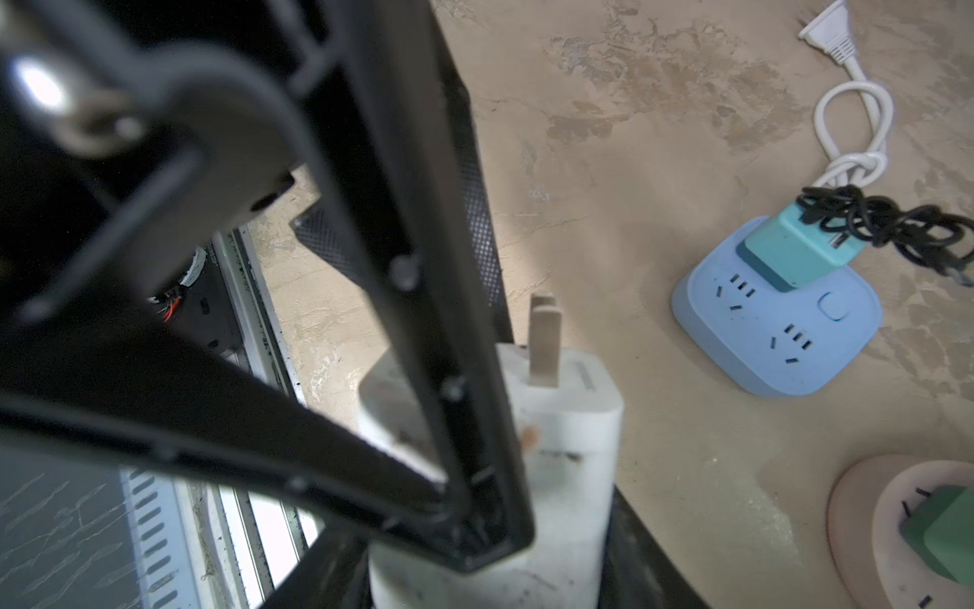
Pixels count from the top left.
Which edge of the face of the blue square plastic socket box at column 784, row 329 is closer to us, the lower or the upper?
The lower edge
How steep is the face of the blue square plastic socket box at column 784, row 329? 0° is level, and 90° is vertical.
1°
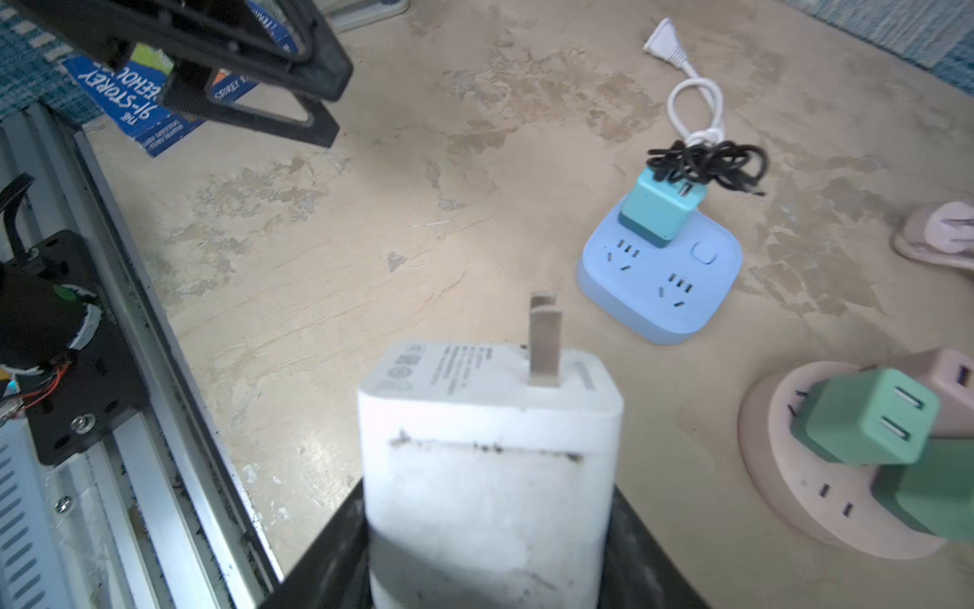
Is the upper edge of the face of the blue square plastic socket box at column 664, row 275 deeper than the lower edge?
Yes
